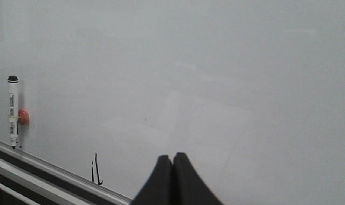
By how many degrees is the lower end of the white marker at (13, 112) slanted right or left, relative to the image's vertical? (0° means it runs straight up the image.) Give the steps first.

Ends: lower (13, 148); upper (13, 75)
Result: 0°

